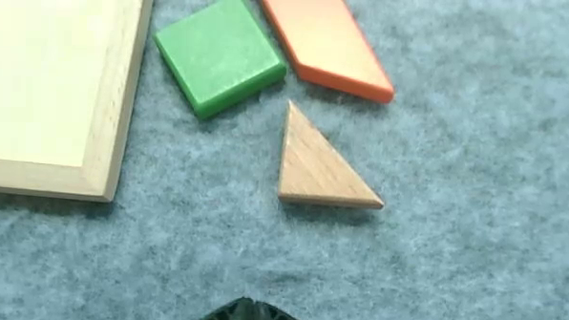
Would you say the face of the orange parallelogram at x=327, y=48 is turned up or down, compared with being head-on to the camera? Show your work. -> Normal (right, down, forward): [-0.01, -0.38, -0.93]
Result: Up
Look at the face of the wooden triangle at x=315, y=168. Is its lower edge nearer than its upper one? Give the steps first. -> Normal (right, down, forward): [-0.02, -0.38, -0.92]
Result: Yes
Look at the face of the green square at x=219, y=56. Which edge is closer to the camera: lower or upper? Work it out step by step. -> Normal (right, down, forward): [-0.01, -0.36, -0.93]
Result: Lower
